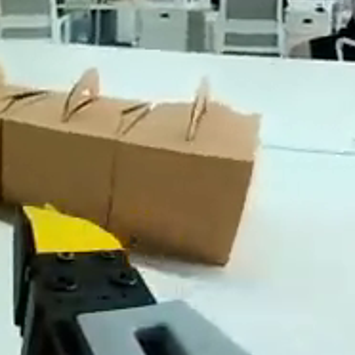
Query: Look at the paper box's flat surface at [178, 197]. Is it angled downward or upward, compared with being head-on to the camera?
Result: down
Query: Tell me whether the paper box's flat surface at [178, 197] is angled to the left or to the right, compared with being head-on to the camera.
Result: left
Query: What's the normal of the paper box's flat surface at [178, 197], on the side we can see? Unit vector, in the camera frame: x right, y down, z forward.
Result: x=-0.22, y=0.43, z=-0.88
